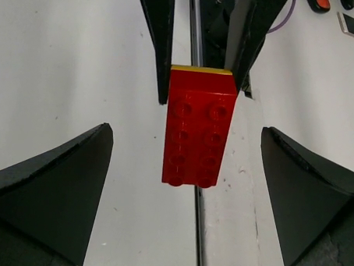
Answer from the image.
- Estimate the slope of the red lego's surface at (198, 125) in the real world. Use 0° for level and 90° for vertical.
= 60°
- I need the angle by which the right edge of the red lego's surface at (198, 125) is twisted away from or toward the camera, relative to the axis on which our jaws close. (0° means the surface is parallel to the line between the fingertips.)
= away from the camera by 3°
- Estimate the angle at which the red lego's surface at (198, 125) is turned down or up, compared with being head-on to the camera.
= down by 35°
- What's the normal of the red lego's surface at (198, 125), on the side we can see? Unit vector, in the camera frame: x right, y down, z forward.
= (-0.01, 0.59, -0.81)
